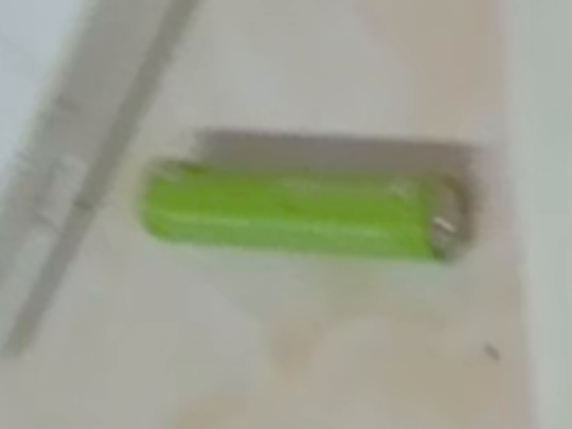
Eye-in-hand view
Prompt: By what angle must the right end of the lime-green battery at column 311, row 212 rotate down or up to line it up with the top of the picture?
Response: turn it up by 3°

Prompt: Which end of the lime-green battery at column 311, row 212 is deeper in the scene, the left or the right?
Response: left

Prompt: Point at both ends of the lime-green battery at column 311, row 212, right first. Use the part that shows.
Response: column 470, row 222 and column 141, row 203

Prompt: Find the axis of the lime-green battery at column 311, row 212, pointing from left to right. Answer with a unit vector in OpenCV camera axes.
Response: x=0.78, y=0.04, z=-0.63

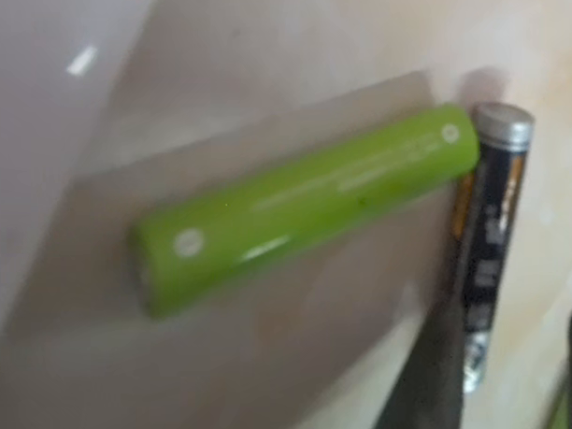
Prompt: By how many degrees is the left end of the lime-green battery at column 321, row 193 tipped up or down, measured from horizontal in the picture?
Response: down by 24°

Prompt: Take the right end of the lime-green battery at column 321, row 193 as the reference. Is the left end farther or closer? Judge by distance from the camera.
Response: closer

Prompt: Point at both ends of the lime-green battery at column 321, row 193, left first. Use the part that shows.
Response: column 138, row 274 and column 472, row 127

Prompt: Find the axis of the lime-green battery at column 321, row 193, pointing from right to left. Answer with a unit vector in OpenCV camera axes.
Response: x=-0.89, y=0.33, z=-0.30

